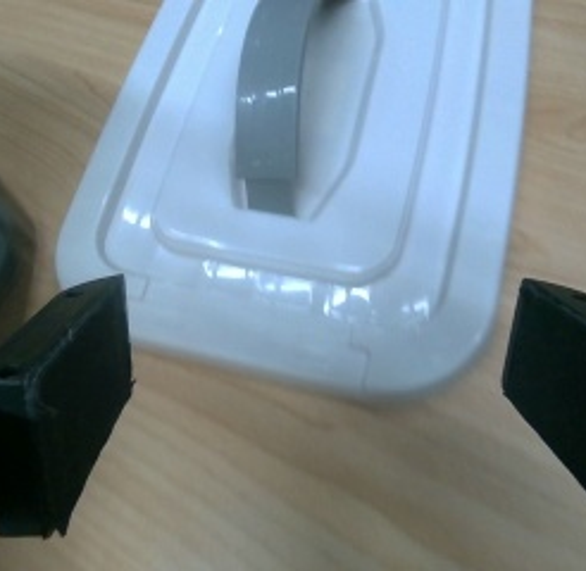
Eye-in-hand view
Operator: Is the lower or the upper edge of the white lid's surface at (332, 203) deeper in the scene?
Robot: The upper edge.
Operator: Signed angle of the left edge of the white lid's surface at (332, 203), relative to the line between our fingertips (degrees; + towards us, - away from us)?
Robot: -8
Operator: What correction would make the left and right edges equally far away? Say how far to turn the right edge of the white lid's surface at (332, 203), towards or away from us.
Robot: Turn it 1 deg away from us.
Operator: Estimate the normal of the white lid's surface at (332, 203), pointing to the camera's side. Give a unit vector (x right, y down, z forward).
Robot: [-0.08, -0.38, -0.92]
